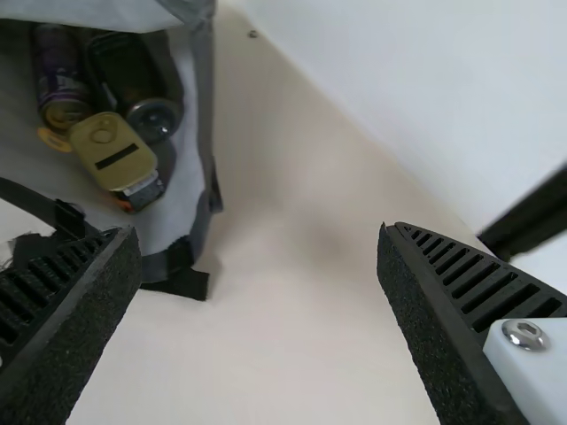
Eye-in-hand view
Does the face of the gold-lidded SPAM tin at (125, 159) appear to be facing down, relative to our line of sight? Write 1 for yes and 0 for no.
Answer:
0
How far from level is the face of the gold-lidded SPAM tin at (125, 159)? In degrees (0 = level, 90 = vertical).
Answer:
1°
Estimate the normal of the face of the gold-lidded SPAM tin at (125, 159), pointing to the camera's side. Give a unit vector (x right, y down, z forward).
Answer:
[0.05, -0.49, -0.87]
